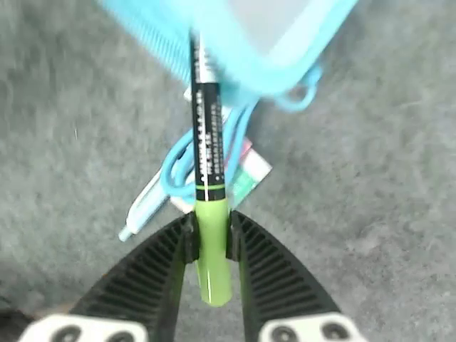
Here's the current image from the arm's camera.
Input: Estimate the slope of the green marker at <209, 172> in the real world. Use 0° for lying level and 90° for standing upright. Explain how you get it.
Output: Ends: lower <216, 306>; upper <203, 39>
Axis, upper to lower (right, down, forward): x=0.04, y=0.99, z=0.10
Up: x=0.09, y=0.23, z=-0.97
Result: 8 deg
